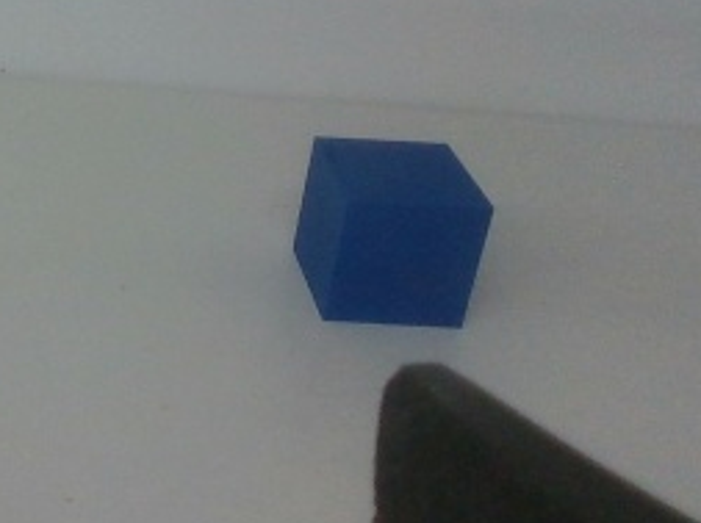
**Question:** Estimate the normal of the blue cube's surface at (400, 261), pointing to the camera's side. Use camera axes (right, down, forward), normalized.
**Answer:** x=0.16, y=0.59, z=-0.79

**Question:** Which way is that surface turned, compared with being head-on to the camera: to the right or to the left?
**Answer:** right

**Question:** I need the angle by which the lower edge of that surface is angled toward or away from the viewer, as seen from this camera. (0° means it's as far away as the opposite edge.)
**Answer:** away by 37°

